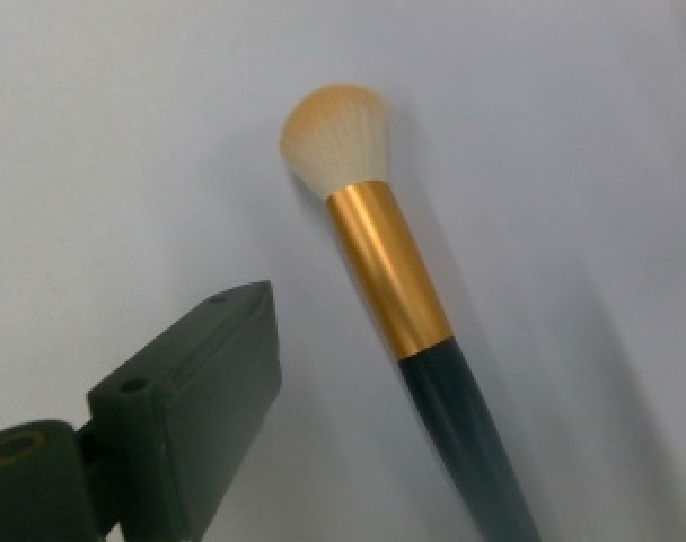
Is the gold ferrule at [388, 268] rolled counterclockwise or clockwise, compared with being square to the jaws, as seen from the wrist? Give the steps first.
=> Ends: upper [351, 186]; lower [425, 348]
Axis, lower to upper (right, down, forward): [-0.40, -0.91, 0.14]
Fingers: [0.19, -0.31, 0.93]
Result: CCW
